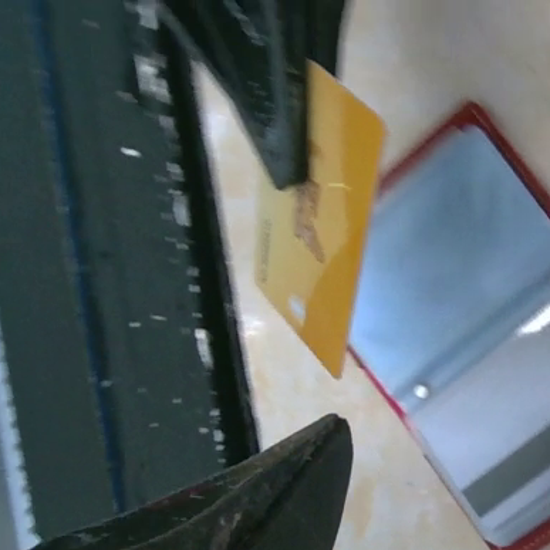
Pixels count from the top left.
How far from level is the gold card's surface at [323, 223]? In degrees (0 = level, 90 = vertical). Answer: 33°.
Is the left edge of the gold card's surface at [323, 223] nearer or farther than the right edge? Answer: Farther.
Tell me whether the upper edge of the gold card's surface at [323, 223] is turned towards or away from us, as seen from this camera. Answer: Towards.
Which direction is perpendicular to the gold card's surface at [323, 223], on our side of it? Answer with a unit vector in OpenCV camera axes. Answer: [-0.88, 0.21, -0.42]
